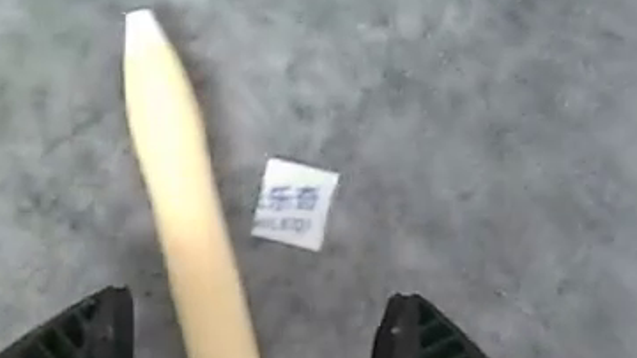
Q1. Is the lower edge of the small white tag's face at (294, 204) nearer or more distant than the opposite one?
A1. more distant

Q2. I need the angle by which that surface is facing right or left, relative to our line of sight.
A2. right by 17 deg

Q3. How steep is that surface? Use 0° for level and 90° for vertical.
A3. 1 deg

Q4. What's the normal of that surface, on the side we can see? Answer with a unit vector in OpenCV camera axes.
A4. [0.31, 0.13, -0.94]

